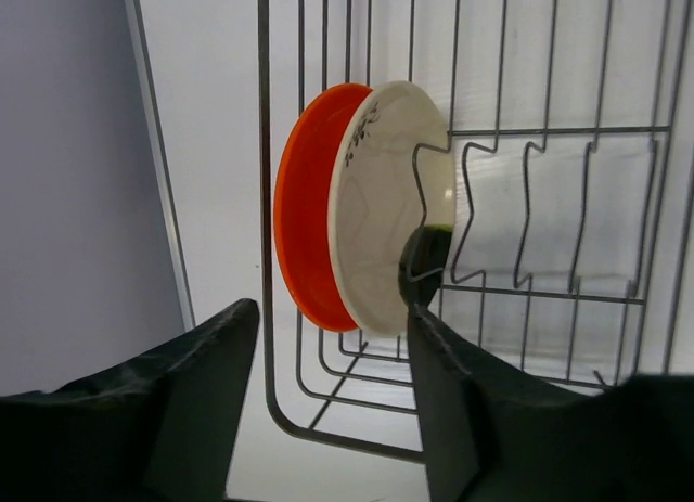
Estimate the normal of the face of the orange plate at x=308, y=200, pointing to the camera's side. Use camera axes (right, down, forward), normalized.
[0.66, 0.10, -0.75]

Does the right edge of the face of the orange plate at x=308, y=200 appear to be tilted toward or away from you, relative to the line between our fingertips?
Away

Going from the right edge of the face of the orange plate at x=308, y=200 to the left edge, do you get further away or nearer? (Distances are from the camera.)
Nearer

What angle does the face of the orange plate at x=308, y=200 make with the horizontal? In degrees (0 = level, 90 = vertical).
59 degrees

